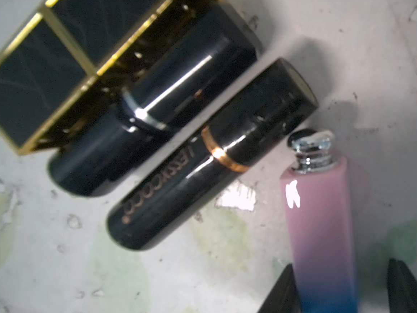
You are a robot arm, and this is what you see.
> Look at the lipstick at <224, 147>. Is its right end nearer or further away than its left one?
nearer
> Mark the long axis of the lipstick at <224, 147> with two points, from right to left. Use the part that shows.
<302, 77> and <119, 244>
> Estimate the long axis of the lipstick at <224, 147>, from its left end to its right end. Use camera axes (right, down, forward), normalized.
[0.62, -0.59, -0.52]
